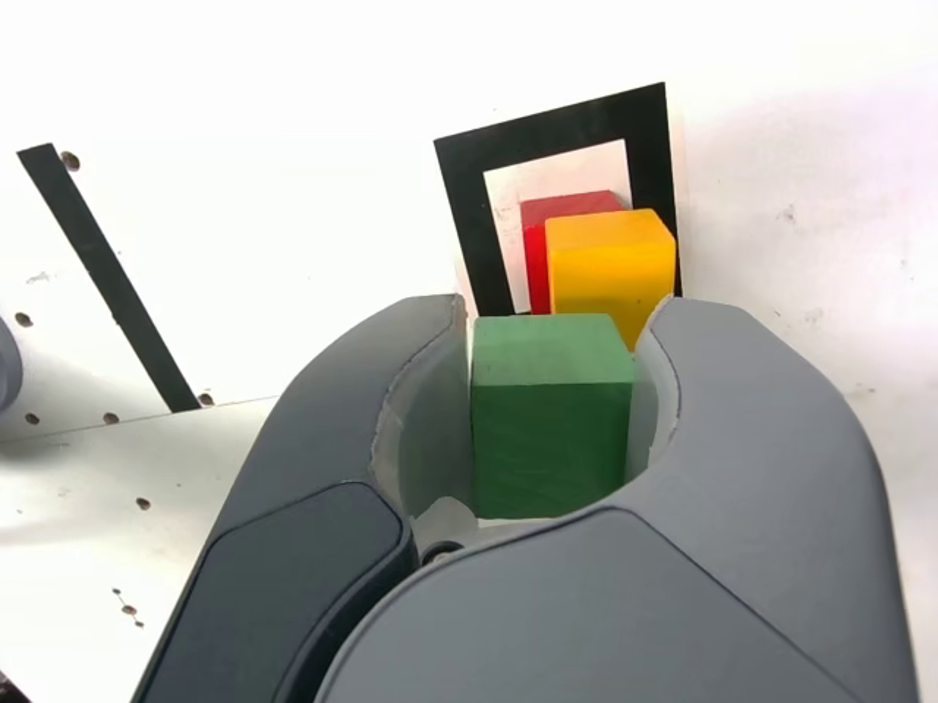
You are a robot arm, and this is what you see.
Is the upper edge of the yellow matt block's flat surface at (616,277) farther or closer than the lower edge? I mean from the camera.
Closer.
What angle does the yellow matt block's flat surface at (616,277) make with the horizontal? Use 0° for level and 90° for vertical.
3°.
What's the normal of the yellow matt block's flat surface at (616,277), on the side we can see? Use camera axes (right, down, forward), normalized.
(-0.07, 0.42, -0.90)
